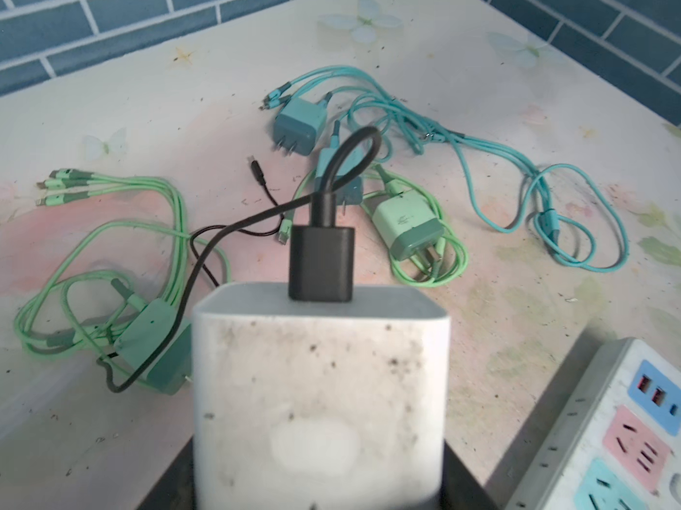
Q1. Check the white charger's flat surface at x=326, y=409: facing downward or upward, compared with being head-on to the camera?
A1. down

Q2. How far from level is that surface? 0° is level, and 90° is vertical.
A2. 35 degrees

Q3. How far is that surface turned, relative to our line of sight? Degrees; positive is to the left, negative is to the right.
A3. 0

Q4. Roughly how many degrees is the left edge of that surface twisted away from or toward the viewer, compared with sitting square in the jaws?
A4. 3 degrees away

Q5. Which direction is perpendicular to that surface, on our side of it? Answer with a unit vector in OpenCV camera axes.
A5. x=0.05, y=0.12, z=-0.99

